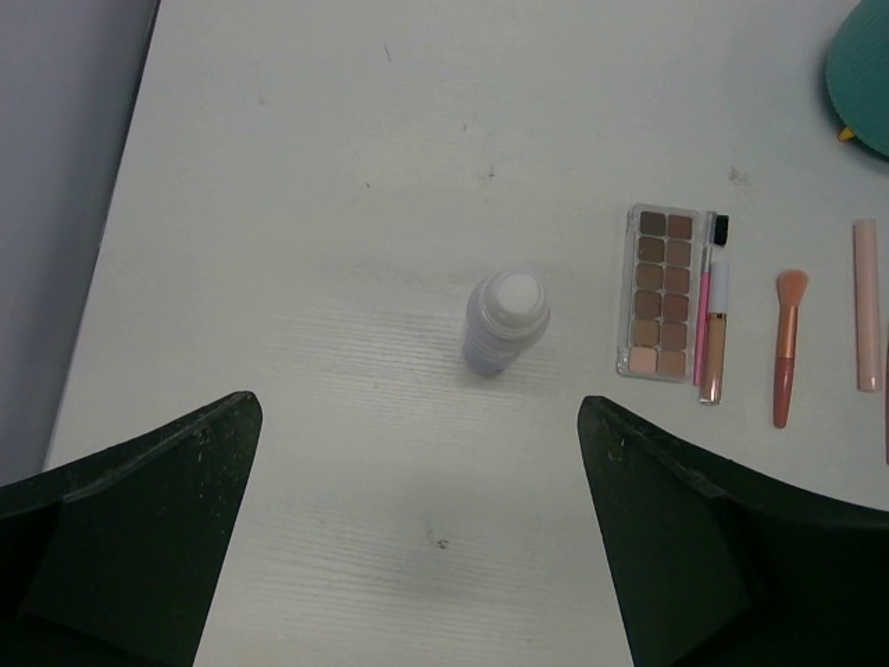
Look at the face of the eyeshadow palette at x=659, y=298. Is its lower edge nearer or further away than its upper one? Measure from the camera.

nearer

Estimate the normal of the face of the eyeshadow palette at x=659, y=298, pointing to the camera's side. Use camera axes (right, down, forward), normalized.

(0.00, -0.18, -0.98)

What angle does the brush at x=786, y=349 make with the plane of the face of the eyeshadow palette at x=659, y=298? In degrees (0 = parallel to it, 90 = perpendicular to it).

0 deg

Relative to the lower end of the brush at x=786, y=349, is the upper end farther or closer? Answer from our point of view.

farther

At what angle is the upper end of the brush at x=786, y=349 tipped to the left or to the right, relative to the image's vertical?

right by 5 deg

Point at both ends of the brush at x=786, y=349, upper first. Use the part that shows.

x=793, y=270 and x=779, y=427

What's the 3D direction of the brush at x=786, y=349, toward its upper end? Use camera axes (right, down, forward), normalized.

(0.19, -0.97, 0.17)

